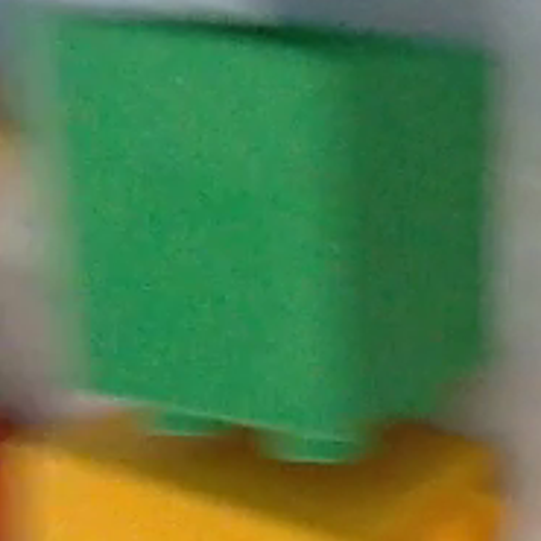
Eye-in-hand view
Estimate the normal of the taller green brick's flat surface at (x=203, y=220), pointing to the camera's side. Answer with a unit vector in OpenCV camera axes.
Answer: [-0.58, 0.18, -0.79]
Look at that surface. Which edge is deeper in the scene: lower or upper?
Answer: the lower edge
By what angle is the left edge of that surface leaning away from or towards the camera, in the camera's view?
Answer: away from the camera by 39 degrees
